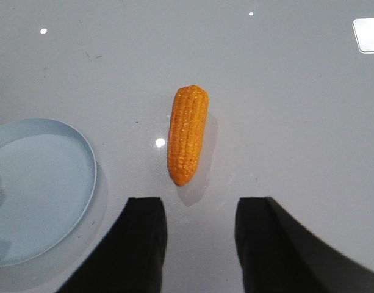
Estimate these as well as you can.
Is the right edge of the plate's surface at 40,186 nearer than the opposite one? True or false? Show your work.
Normal (right, down, forward): (-0.13, -0.49, -0.86)
Result: True.
